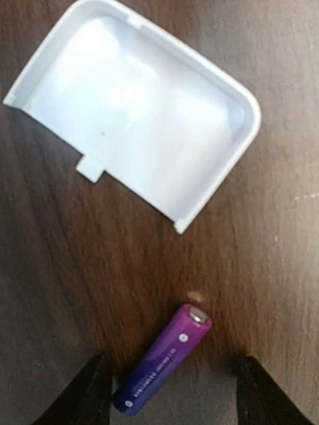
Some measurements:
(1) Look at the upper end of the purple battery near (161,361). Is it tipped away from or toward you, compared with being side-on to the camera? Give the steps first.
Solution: Ends: upper (201,310); lower (119,411)
Axis, lower to upper (right, down, forward): [0.54, -0.83, -0.14]
Result: Toward
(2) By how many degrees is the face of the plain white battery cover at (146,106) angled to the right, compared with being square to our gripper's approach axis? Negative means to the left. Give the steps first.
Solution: Normal (right, down, forward): [0.00, 0.28, -0.96]
Fingers: [0.04, -0.43, 0.90]
Result: 2
